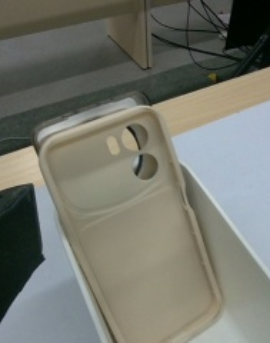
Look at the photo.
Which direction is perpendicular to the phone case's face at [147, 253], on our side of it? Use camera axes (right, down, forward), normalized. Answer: (0.30, 0.07, -0.95)
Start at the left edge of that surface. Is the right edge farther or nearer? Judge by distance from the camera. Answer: Farther
